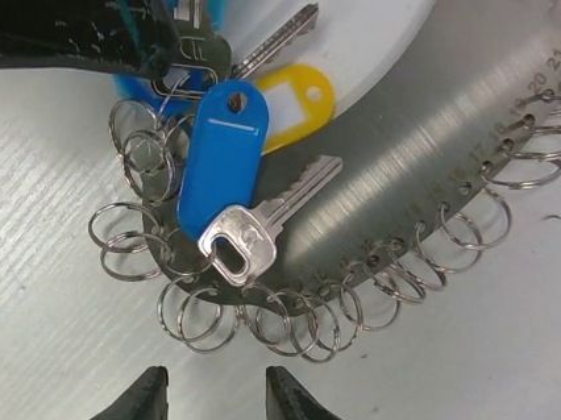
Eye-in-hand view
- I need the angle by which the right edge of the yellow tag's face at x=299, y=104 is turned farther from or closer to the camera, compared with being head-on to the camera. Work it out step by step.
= Normal (right, down, forward): x=0.10, y=-0.10, z=-0.99
Result: farther by 8 deg
